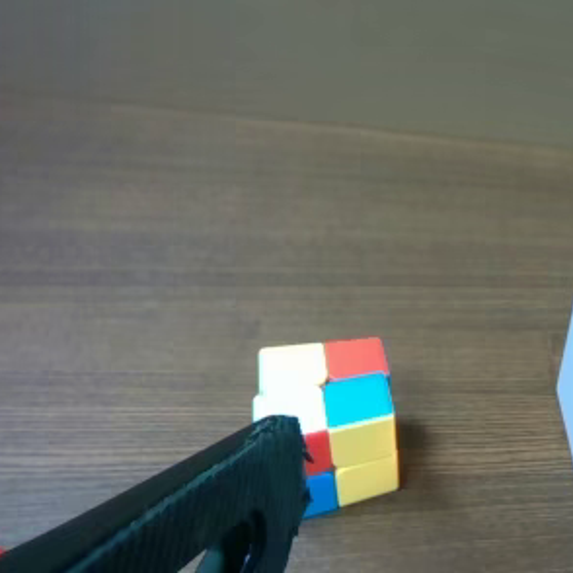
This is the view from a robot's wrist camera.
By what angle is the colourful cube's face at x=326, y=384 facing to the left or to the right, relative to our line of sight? 3° to the left
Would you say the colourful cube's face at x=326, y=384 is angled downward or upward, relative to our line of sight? Upward
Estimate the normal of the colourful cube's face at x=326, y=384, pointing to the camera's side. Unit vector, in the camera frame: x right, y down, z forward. x=-0.06, y=-0.72, z=-0.69
